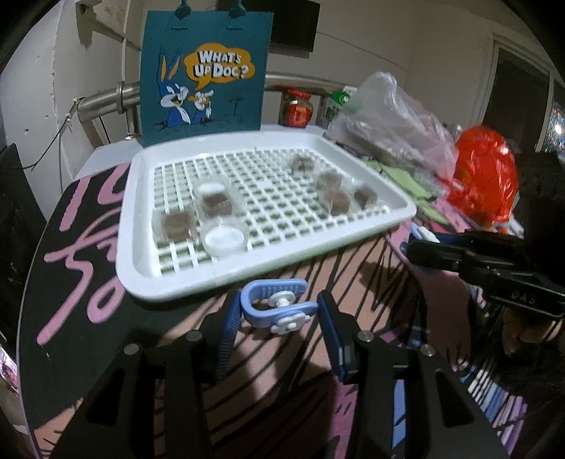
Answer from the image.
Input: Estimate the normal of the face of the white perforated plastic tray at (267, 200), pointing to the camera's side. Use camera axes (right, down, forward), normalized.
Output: (0.14, -0.74, -0.66)
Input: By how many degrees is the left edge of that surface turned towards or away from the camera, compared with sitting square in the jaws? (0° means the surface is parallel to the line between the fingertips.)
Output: 7 degrees towards
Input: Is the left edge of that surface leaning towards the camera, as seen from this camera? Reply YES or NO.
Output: YES
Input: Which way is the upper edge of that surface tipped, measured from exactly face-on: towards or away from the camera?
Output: away
